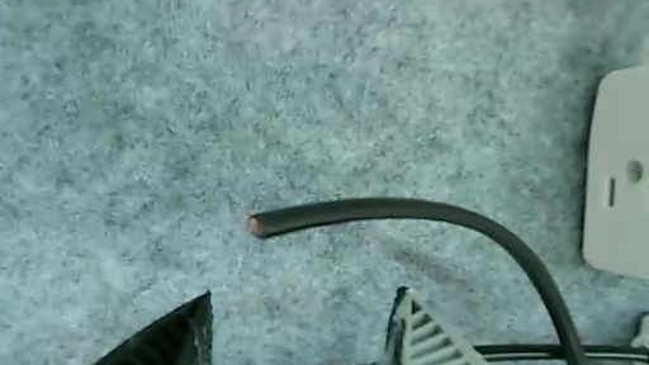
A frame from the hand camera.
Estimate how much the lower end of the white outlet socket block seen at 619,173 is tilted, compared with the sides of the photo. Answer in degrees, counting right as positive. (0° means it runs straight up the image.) -2
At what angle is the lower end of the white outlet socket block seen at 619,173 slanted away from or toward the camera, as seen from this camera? 0 degrees
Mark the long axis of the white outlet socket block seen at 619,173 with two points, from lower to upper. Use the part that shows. 615,276 and 622,67
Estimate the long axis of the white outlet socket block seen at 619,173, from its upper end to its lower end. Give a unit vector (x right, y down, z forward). x=0.02, y=1.00, z=0.01
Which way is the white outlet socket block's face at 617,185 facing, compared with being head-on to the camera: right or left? left
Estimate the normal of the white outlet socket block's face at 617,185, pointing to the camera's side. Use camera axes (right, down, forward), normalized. x=-0.95, y=0.02, z=-0.32
